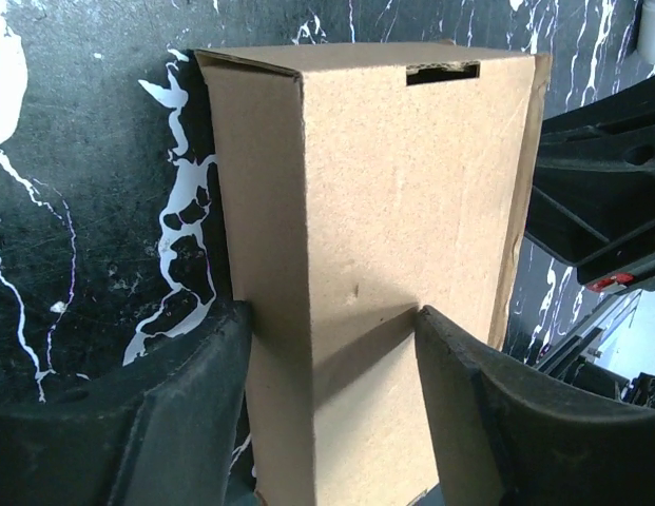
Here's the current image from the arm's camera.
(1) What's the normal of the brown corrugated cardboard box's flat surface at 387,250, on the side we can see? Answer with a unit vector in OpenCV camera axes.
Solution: (0.62, 0.33, -0.71)
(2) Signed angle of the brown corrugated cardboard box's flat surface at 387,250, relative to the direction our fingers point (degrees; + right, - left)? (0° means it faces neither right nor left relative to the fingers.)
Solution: 42
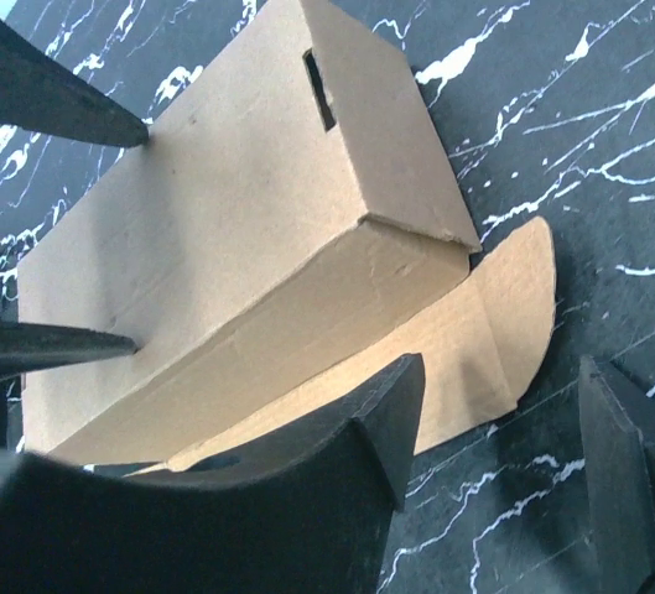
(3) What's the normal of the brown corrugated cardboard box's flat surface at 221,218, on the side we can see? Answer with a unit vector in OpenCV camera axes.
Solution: (-0.74, -0.16, -0.66)
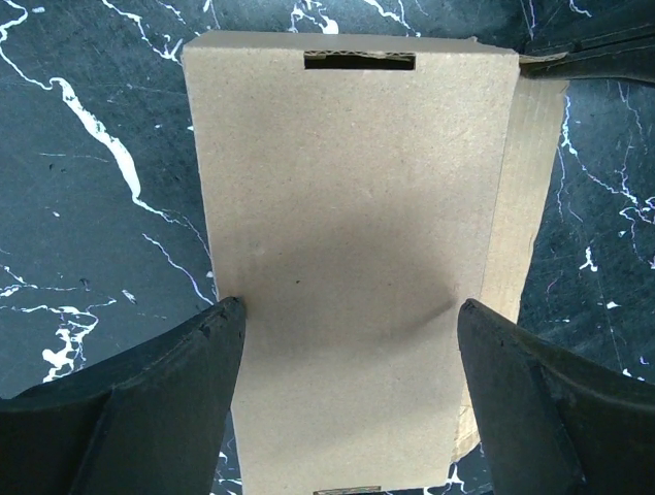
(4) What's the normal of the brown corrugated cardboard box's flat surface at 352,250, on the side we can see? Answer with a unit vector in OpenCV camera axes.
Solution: (0.07, 0.43, -0.90)
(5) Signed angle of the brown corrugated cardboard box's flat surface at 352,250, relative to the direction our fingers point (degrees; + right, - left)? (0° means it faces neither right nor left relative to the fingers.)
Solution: 8
